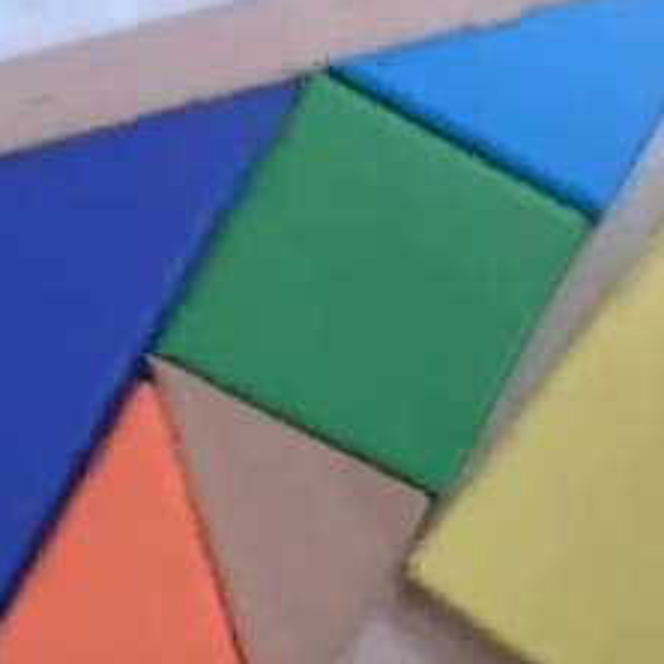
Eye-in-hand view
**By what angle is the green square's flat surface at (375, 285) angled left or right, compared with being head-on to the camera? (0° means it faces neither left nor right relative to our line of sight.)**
right by 5 degrees

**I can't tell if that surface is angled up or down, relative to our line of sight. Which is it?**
up

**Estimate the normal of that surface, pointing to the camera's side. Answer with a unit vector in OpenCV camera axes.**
x=0.05, y=-0.20, z=-0.98

